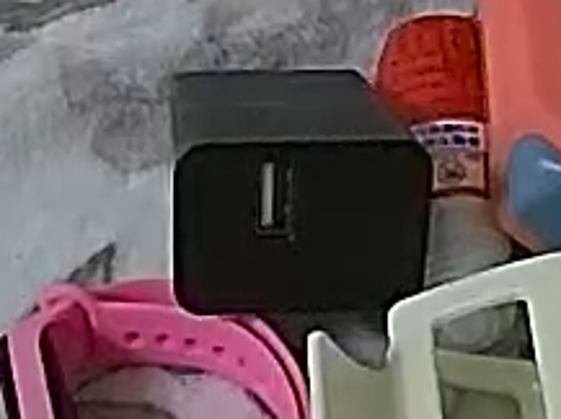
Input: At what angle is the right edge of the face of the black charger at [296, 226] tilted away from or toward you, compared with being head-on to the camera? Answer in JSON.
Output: {"direction": "away", "degrees": 6}
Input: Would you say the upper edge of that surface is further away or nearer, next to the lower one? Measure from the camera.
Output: Nearer.
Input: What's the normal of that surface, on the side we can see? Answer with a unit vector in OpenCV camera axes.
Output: x=0.09, y=0.23, z=-0.97
